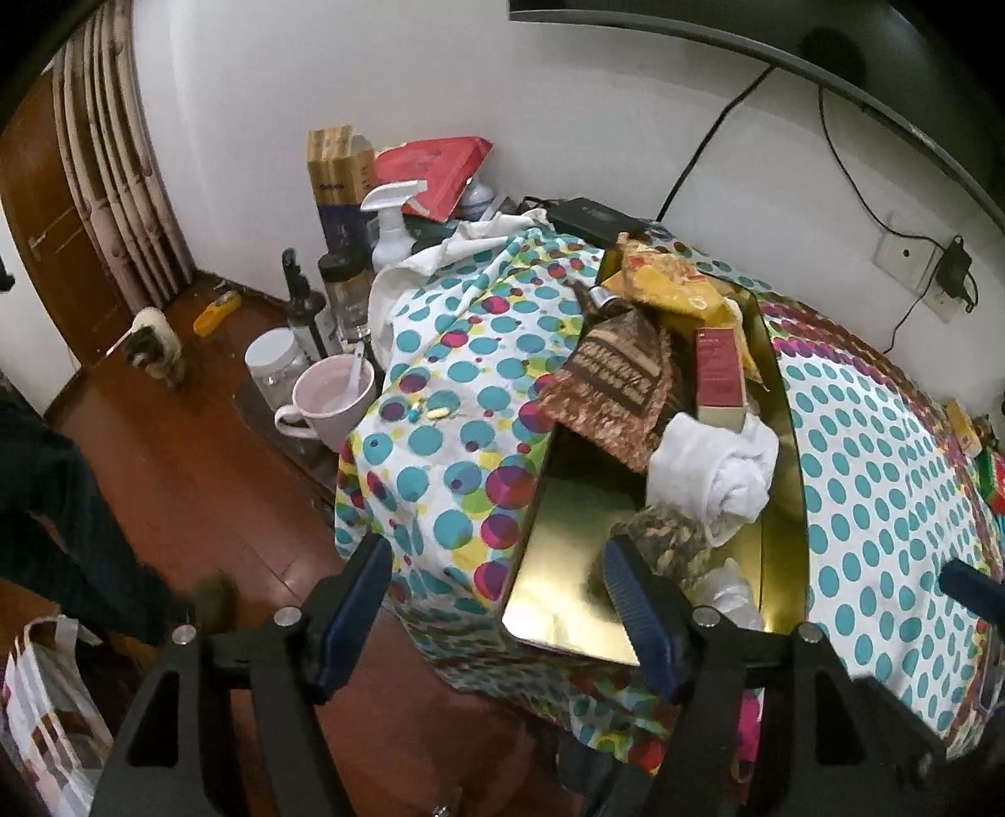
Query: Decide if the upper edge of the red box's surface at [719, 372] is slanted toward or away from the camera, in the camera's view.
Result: Away from the camera
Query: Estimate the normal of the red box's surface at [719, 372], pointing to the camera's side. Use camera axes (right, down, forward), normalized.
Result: (-0.29, -0.50, -0.81)
